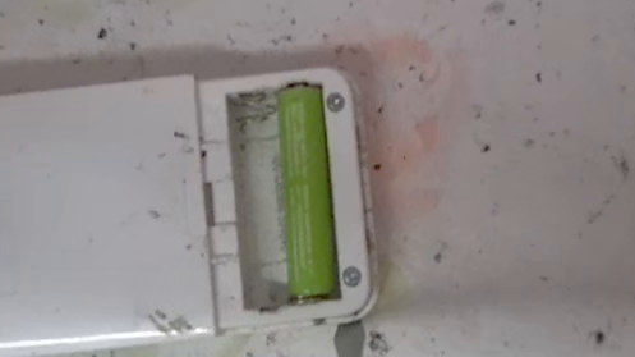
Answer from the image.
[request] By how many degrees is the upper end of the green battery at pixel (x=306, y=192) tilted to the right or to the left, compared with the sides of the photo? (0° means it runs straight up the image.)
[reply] 5 deg left
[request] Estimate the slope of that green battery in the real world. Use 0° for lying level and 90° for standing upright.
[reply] 2 deg
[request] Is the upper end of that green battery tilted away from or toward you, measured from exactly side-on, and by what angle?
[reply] 3 deg away
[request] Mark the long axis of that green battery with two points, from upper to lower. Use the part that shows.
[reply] (x=297, y=85) and (x=315, y=299)
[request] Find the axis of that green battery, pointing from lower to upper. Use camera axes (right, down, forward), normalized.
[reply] x=-0.09, y=-0.99, z=0.07
